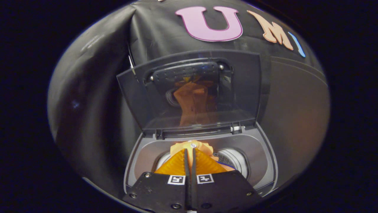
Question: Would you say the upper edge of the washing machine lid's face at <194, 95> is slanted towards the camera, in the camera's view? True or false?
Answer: true

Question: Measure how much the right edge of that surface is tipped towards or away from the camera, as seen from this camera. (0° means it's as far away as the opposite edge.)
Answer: 0°

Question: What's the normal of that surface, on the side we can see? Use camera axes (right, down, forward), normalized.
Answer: (-0.04, 0.49, -0.87)

